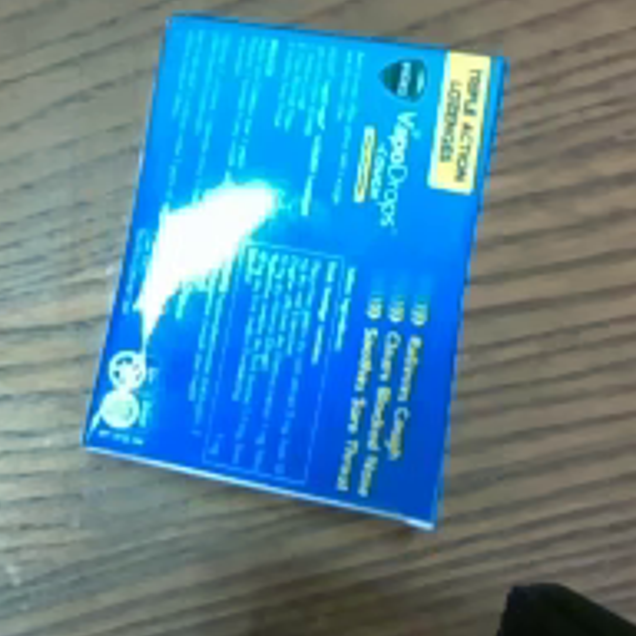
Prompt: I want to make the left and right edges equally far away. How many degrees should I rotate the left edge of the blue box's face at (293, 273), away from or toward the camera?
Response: turn it away from the camera by 6 degrees

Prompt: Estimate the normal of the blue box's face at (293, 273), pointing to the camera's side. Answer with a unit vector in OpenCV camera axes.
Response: [0.13, -0.08, -0.99]

